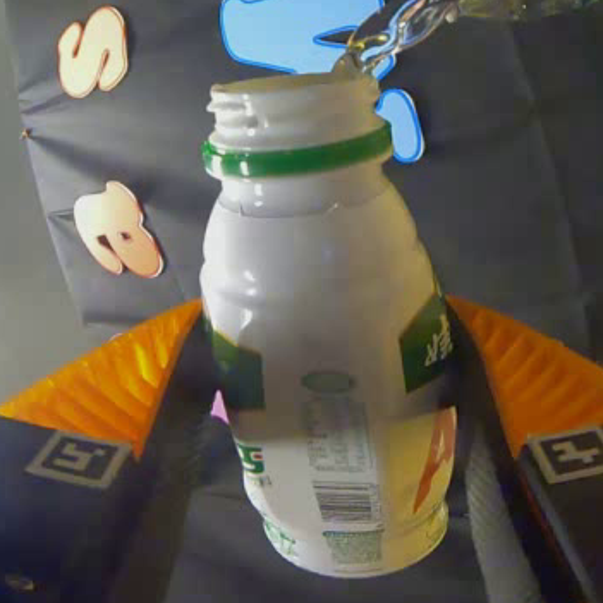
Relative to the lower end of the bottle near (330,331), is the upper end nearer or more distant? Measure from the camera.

nearer

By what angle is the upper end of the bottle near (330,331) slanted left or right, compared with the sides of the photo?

left by 11°

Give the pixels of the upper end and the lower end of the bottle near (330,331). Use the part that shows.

(287,75) and (383,574)

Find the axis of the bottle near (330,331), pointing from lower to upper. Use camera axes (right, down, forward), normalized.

(-0.15, -0.92, -0.36)

